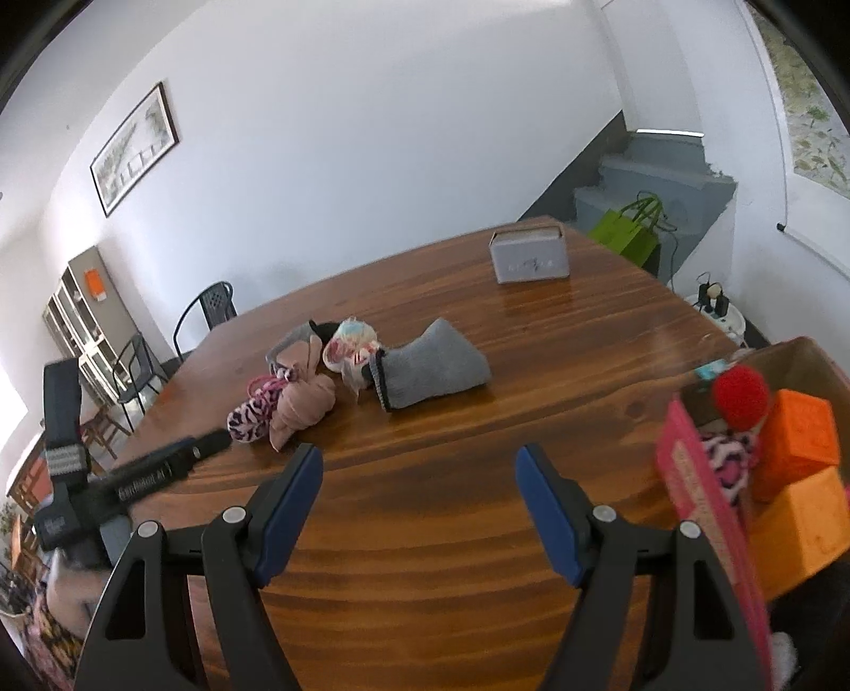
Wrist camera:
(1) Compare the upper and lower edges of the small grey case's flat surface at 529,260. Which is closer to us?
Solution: Upper
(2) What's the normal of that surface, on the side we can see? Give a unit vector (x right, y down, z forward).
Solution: (-0.33, 0.53, -0.78)
